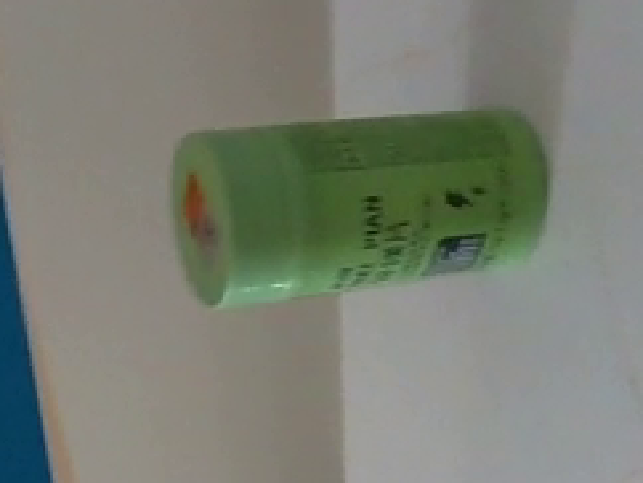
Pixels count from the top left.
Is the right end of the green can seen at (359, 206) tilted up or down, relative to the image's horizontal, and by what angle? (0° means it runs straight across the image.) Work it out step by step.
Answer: Ends: right (547, 189); left (175, 224)
Result: Up by 5 degrees.
